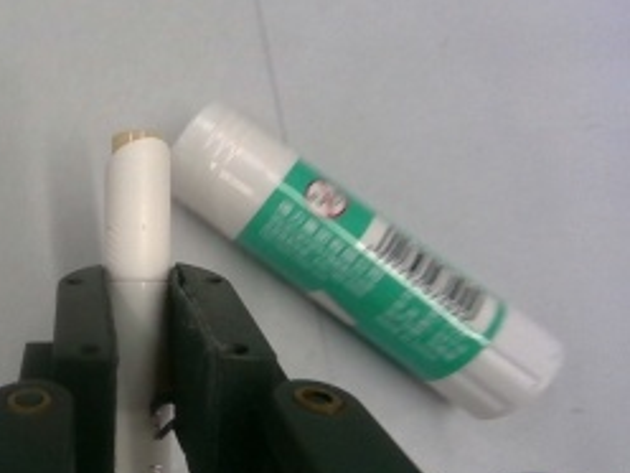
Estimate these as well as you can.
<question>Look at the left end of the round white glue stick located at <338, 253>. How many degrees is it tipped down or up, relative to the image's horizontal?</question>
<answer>36 degrees up</answer>
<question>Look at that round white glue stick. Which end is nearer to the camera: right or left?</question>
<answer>the left end</answer>
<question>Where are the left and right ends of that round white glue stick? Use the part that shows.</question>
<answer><178, 137> and <536, 398></answer>
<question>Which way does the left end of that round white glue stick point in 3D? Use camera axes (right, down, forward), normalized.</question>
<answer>(-0.78, -0.62, -0.09)</answer>
